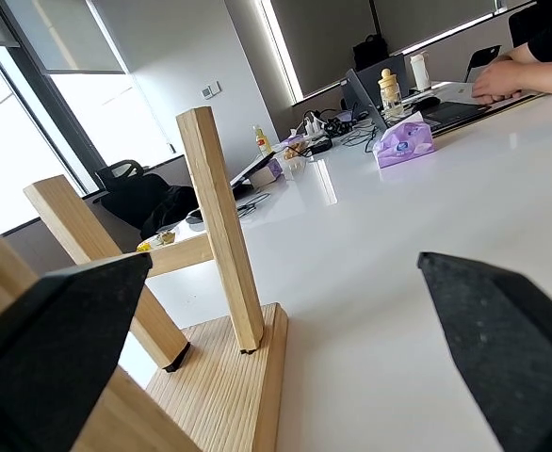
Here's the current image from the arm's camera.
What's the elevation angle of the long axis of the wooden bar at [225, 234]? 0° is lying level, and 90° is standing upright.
76°
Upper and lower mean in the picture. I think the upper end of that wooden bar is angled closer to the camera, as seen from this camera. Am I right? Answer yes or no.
Yes
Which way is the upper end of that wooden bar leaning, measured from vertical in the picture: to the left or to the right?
To the left
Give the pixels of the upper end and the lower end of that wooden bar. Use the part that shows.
[192, 108] and [255, 349]
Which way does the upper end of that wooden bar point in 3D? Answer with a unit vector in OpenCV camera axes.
(-0.20, -0.96, -0.22)
